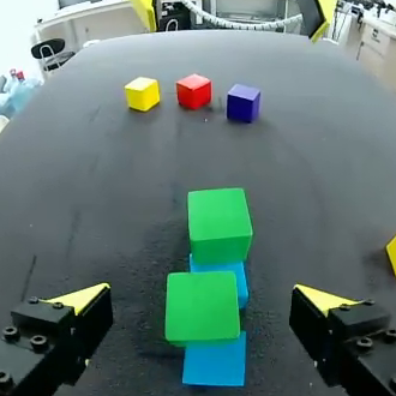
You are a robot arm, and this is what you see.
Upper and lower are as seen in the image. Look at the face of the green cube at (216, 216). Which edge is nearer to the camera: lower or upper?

lower

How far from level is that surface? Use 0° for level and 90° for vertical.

1 deg

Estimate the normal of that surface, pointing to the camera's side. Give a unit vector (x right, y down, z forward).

(-0.06, -0.63, -0.78)

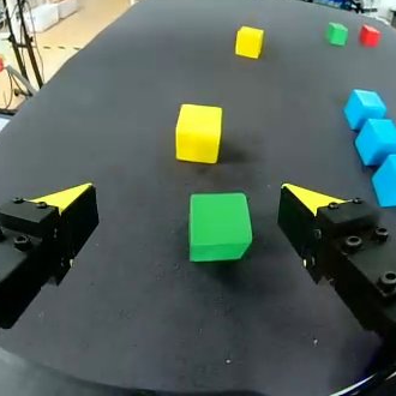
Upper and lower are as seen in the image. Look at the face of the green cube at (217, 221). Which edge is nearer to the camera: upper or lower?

lower

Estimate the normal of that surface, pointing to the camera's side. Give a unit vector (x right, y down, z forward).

(0.05, -0.45, -0.89)

